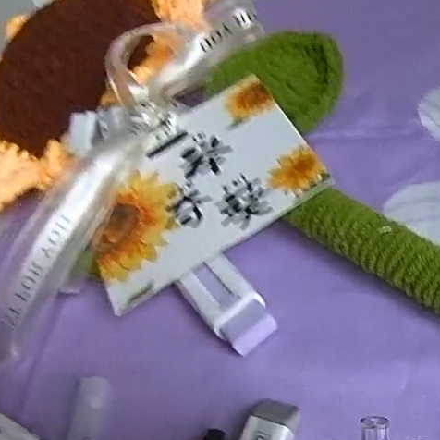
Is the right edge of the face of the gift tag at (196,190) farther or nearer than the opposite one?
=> Nearer.
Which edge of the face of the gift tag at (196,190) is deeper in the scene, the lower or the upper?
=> Upper.
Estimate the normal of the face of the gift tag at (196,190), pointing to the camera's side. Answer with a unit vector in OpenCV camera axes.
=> [-0.37, -0.53, -0.76]
